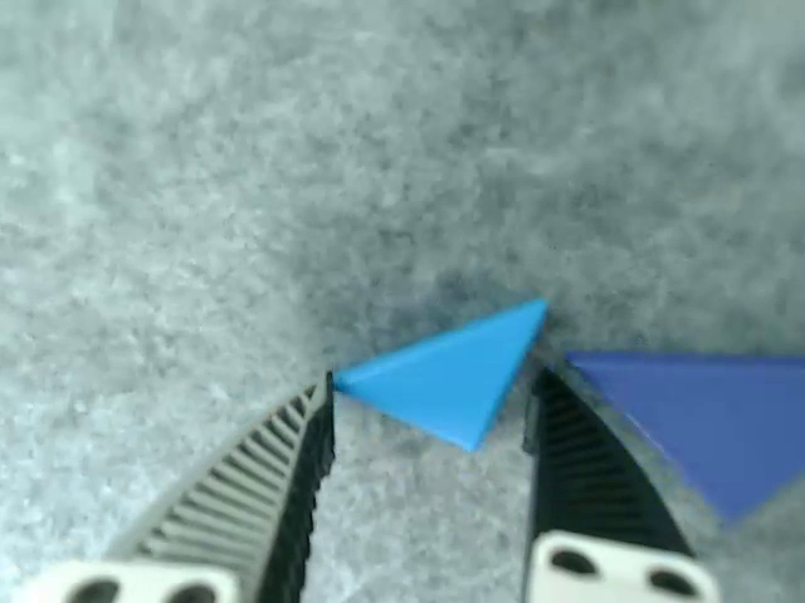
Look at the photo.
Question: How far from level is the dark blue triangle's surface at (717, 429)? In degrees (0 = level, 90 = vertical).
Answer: 2°

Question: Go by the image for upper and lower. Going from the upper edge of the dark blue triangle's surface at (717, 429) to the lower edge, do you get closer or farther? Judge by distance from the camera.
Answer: farther

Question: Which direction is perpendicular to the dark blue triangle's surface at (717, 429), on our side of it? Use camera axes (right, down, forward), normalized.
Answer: (-0.10, 0.29, -0.95)

